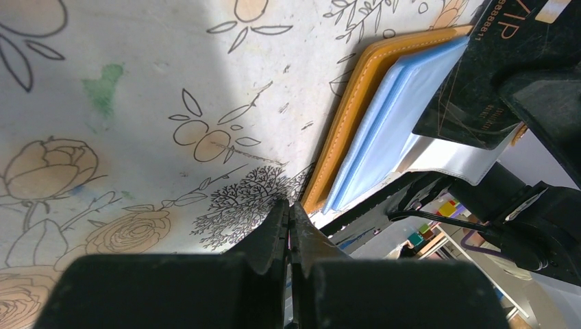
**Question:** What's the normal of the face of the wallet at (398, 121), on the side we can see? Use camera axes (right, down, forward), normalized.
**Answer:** x=0.65, y=0.62, z=-0.45

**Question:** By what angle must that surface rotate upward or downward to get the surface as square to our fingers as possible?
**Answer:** turn it 5° upward

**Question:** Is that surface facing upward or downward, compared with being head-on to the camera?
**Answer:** downward

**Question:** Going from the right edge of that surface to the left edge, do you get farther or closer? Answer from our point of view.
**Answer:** closer

